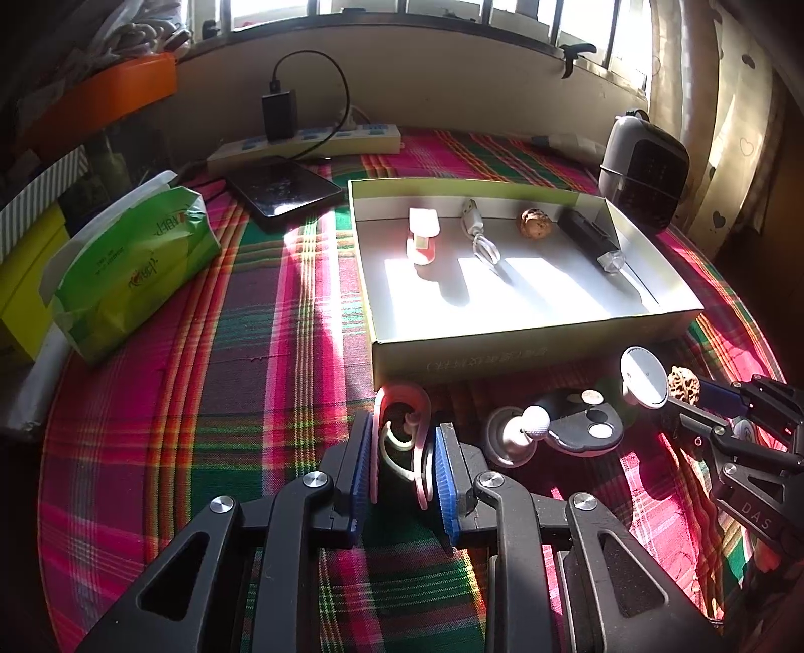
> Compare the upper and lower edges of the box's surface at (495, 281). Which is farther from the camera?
upper
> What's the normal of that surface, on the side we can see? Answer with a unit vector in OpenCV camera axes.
(0.06, -0.63, -0.78)
